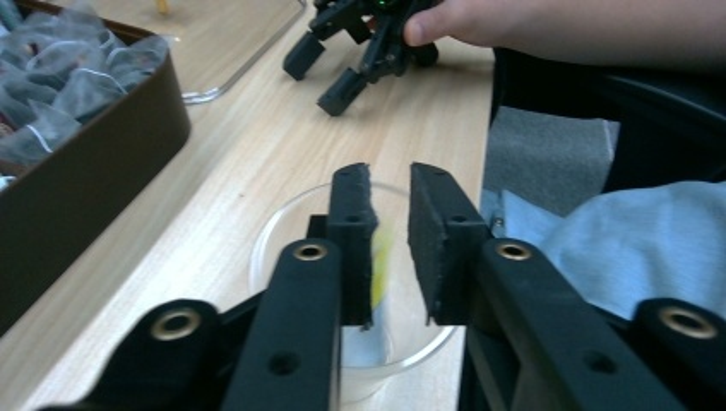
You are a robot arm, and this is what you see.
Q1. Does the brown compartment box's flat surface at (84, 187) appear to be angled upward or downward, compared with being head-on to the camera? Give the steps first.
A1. Normal (right, down, forward): (0.95, 0.30, -0.10)
Result: Down

